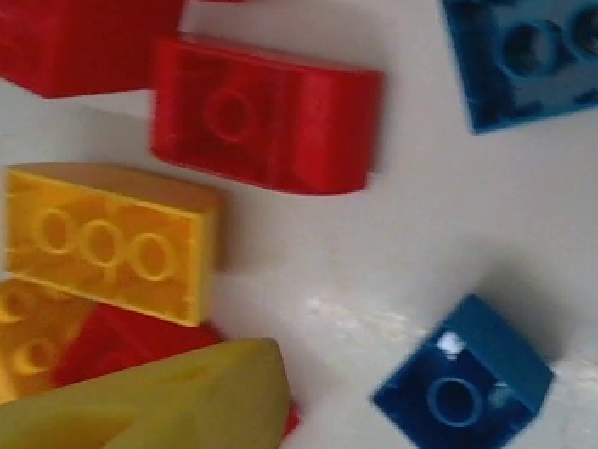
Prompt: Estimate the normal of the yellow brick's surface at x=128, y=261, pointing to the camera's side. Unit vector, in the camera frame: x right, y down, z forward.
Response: x=-0.56, y=0.19, z=-0.80

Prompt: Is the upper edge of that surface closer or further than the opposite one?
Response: closer

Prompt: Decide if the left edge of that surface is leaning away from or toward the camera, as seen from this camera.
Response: away

